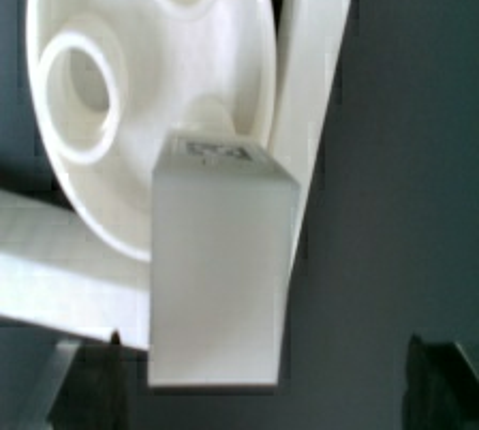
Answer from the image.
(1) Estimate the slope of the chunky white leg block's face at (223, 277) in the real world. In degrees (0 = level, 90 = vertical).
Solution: 4°
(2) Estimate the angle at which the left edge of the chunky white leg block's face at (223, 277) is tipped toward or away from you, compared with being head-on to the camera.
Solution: toward by 3°
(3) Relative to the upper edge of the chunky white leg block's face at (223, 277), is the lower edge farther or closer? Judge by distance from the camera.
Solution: farther
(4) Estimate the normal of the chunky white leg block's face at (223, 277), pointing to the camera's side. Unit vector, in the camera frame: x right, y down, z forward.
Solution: (0.09, 0.43, -0.90)
